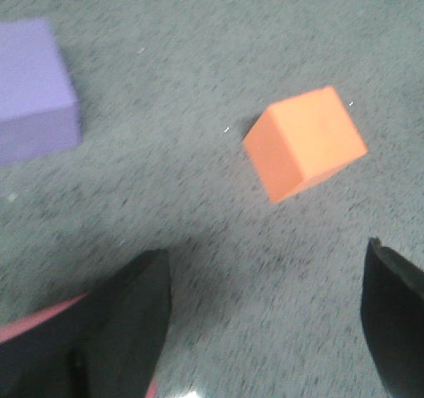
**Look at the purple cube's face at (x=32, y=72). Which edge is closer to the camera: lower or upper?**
the lower edge

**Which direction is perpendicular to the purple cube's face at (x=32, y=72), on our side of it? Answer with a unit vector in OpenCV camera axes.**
(0.23, -0.29, -0.93)

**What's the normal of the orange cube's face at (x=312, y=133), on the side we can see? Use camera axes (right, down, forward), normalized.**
(0.22, -0.28, -0.93)

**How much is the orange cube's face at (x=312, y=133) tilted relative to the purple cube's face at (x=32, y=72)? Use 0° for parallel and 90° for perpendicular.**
1 degree

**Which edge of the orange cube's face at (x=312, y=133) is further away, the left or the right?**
the right edge

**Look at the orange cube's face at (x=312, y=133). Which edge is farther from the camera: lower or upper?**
the upper edge

